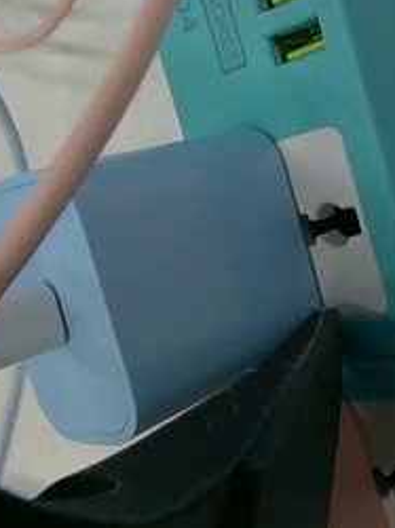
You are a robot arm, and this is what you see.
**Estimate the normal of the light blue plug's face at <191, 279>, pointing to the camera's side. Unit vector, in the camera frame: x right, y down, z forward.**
x=0.64, y=-0.15, z=-0.76

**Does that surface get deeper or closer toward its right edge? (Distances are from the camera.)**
deeper

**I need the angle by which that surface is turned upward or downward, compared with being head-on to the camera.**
10° up

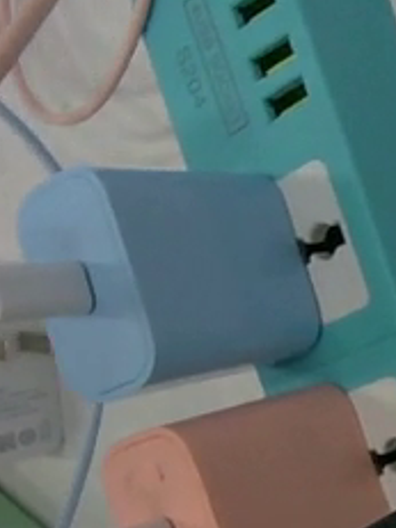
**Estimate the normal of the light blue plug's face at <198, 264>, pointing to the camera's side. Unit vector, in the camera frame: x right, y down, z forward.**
x=0.58, y=-0.32, z=-0.75

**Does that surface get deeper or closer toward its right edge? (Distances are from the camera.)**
deeper

